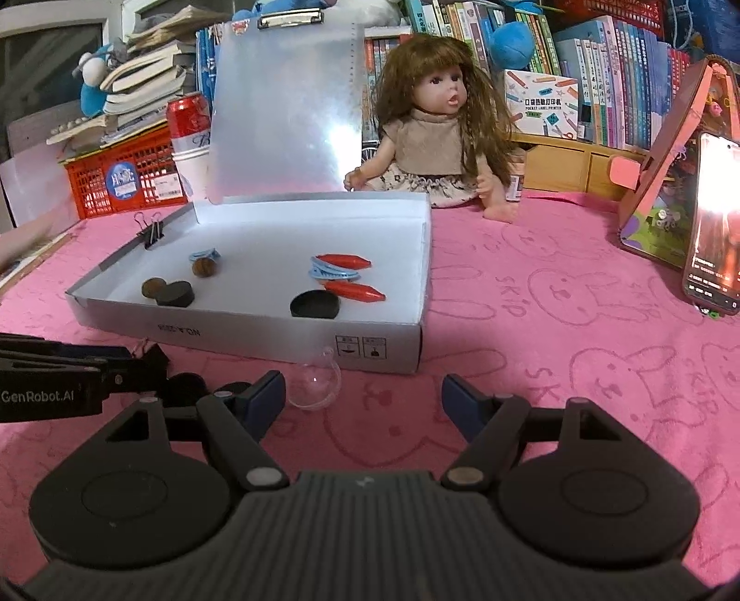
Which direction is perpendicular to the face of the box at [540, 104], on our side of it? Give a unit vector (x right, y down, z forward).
x=-0.14, y=0.53, z=-0.84
